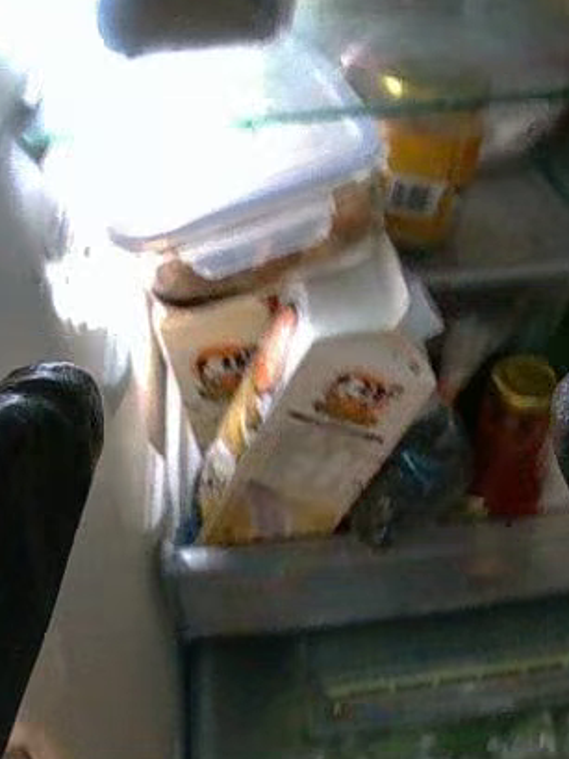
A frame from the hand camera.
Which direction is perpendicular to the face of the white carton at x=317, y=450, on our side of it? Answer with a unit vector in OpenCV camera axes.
x=-0.01, y=0.64, z=-0.77
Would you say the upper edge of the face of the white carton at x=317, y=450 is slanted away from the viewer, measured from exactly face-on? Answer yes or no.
no
